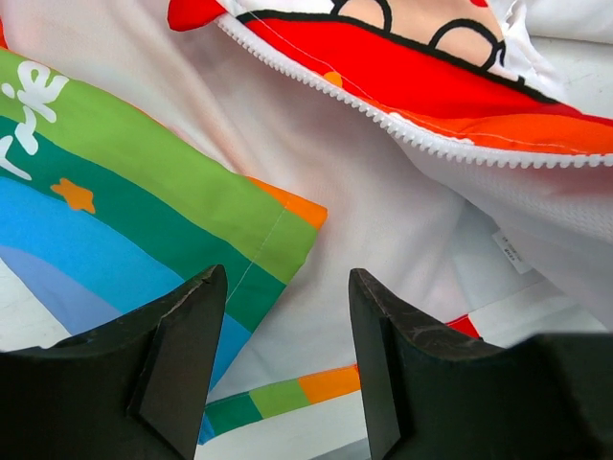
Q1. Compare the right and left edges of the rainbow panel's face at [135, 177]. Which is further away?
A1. Left.

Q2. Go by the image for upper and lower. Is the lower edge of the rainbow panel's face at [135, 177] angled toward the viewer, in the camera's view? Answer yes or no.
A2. No.

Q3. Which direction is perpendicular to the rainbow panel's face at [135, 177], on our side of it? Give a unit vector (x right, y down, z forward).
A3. (-0.14, 0.37, -0.92)

